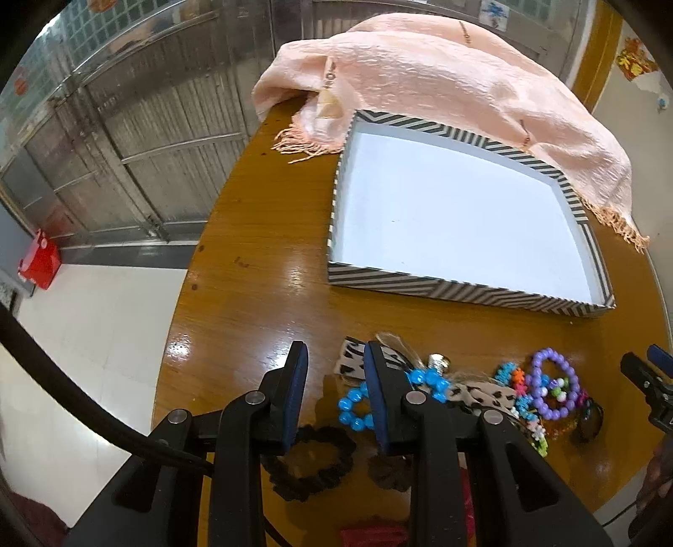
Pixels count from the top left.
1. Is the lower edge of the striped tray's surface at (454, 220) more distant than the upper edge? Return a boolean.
false
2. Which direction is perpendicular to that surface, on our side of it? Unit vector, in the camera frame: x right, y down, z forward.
[0.02, -0.45, -0.89]
